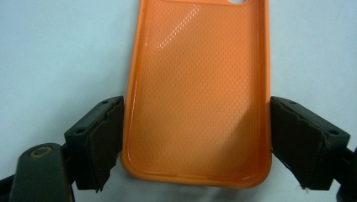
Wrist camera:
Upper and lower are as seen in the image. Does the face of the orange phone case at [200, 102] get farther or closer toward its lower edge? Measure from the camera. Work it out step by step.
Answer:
Normal (right, down, forward): (0.00, -0.20, -0.98)
Result: closer
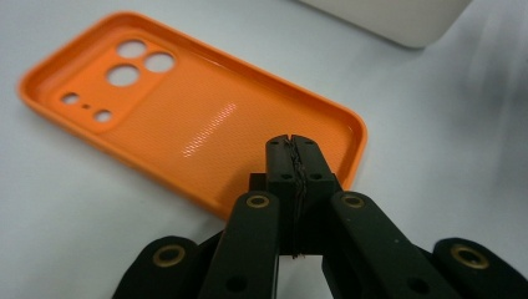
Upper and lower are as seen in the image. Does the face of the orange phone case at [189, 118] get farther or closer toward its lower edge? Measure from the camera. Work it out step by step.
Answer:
Normal (right, down, forward): (0.10, -0.48, -0.87)
Result: closer
